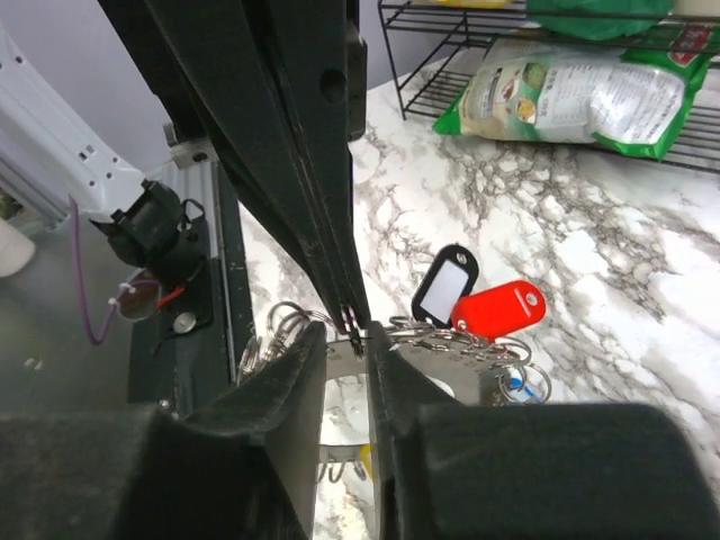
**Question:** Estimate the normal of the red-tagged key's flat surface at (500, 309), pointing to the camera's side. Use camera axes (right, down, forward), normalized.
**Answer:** x=0.21, y=-0.53, z=-0.82

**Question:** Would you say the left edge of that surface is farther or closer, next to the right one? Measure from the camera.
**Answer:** Closer.

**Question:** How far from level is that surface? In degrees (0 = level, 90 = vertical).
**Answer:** 28 degrees.

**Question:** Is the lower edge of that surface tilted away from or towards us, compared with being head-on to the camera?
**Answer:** Towards us.

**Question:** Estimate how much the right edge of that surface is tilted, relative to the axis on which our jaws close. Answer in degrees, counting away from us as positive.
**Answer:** 13

